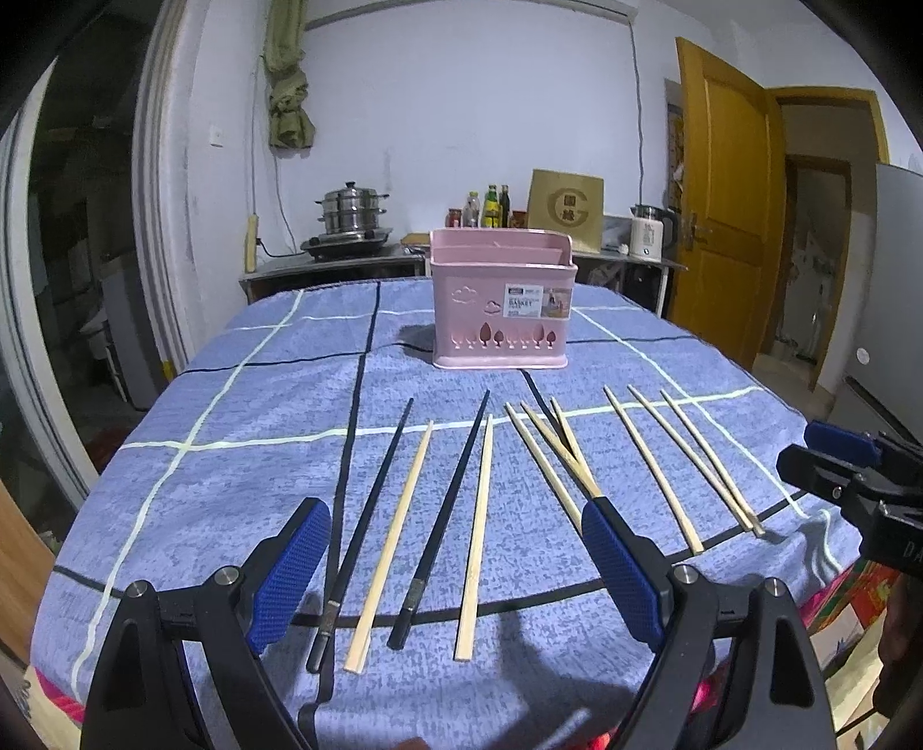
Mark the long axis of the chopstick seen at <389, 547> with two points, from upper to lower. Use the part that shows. <431, 420> and <350, 671>
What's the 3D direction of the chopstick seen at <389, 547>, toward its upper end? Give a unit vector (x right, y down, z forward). [0.12, -0.45, 0.88]
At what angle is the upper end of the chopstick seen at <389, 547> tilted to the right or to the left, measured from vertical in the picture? right by 18°
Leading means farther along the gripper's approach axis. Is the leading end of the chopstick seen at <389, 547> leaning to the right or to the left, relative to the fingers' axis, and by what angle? right by 8°
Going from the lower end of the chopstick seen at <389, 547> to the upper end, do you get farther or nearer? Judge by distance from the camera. farther
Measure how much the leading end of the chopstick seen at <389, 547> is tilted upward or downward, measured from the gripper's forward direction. up by 17°
